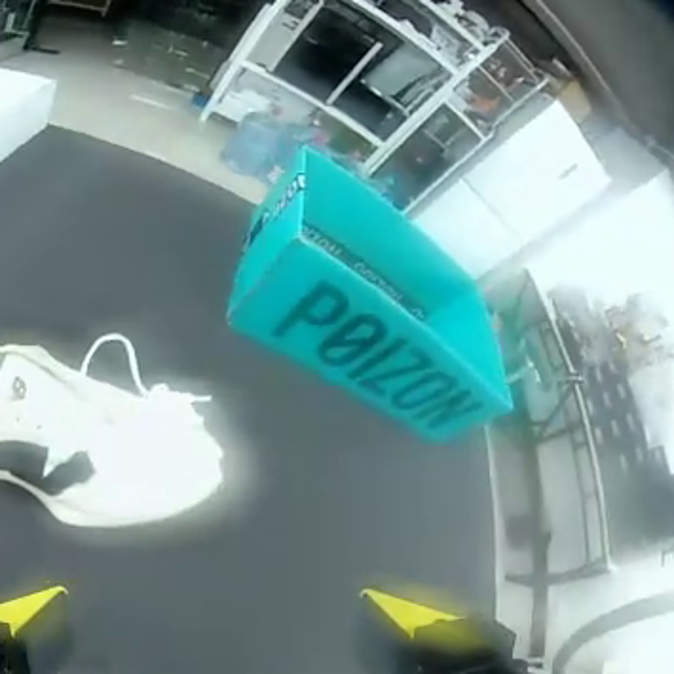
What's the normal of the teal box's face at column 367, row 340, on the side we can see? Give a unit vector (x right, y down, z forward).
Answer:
(-0.03, 0.71, -0.70)
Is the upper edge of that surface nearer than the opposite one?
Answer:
yes
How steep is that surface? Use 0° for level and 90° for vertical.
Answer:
89 degrees
